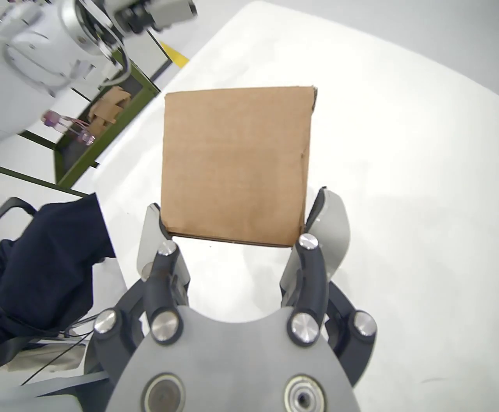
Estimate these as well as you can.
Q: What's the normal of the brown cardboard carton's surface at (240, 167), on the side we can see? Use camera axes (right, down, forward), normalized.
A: [-0.13, 0.09, -0.99]
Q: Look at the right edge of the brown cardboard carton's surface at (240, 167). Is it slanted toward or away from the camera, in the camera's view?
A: Toward
